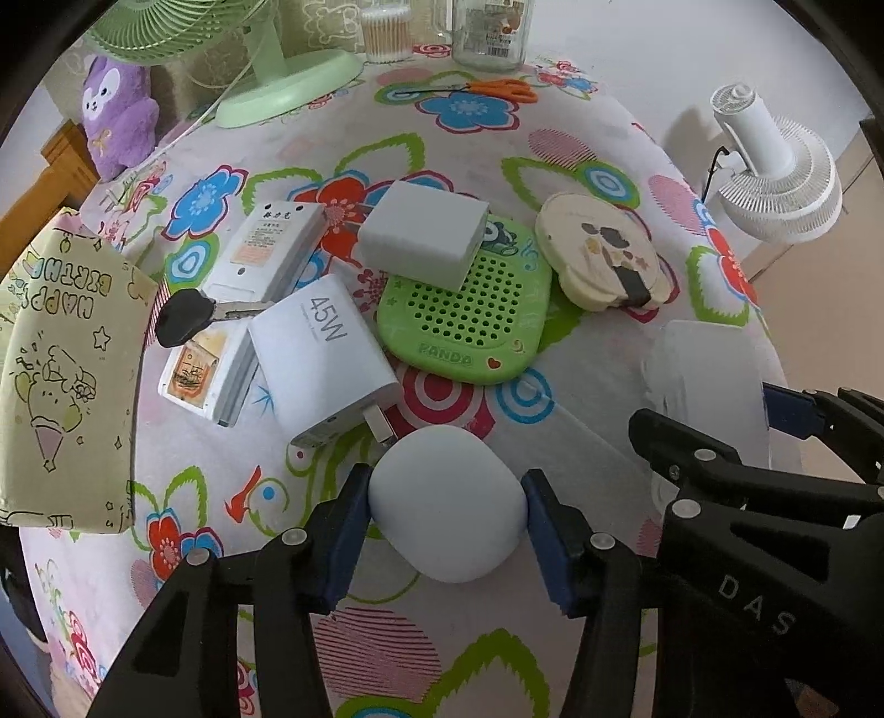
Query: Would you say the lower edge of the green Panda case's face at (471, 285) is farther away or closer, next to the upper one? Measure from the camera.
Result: Closer.
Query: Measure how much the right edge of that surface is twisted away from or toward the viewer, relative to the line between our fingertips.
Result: Toward by 1°.
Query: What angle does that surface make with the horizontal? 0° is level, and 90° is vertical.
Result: 0°.
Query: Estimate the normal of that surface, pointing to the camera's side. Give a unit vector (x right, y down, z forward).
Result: x=-0.01, y=-0.36, z=-0.93
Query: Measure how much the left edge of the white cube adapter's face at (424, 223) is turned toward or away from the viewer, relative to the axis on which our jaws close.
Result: 0°.
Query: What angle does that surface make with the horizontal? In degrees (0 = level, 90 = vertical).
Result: 2°.
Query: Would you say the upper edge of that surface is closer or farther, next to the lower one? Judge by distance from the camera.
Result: Farther.
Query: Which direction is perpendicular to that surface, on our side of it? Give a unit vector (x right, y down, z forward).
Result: x=0.01, y=-0.33, z=-0.95
